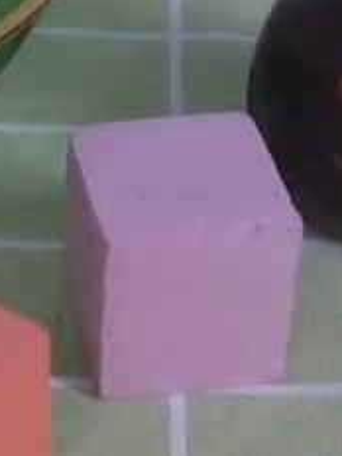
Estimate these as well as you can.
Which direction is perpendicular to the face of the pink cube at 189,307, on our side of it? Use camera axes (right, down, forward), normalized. x=0.16, y=0.60, z=-0.79
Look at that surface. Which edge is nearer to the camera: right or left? left
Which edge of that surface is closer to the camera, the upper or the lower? upper
